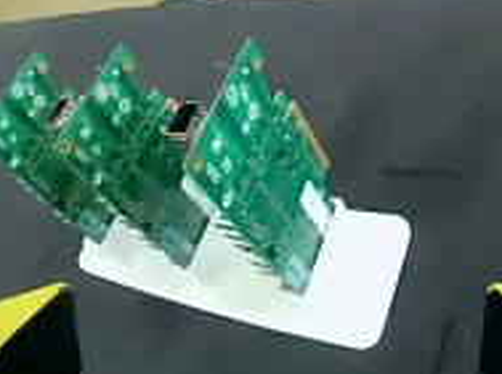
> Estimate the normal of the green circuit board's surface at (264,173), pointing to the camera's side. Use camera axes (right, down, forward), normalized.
(0.82, 0.13, -0.56)
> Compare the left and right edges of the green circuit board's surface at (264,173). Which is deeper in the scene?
The right edge.
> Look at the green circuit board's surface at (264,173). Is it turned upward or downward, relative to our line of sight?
Downward.
